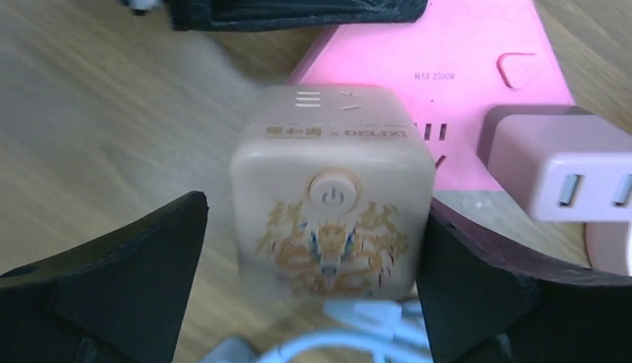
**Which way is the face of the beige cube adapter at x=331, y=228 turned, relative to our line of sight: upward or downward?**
down

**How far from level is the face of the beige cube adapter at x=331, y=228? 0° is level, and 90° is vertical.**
16°

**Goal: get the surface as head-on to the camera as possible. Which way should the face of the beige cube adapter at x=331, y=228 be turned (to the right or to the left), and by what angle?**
turn it left by 3°

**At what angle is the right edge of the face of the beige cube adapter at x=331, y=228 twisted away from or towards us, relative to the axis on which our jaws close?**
away by 1°

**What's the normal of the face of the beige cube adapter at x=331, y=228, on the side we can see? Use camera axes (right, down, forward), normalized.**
x=0.00, y=0.48, z=-0.88

